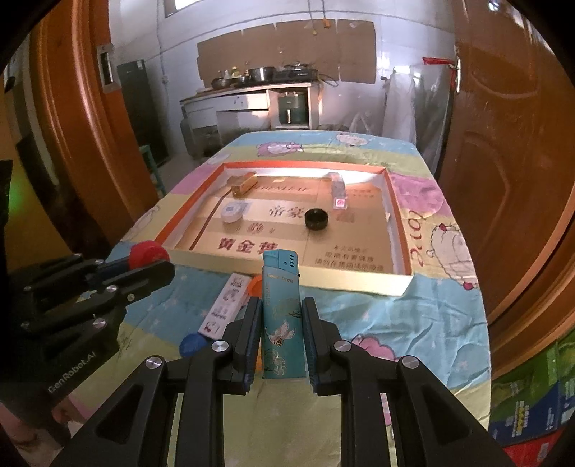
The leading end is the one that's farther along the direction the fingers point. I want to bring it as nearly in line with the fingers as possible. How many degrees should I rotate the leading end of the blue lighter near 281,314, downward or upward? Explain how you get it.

Ends: upper 280,249; lower 282,378
Axis, lower to upper (right, down, forward): (-0.03, -0.76, 0.65)
Fingers: (-0.02, -0.20, 0.98)
Result: Turn it down by 38°

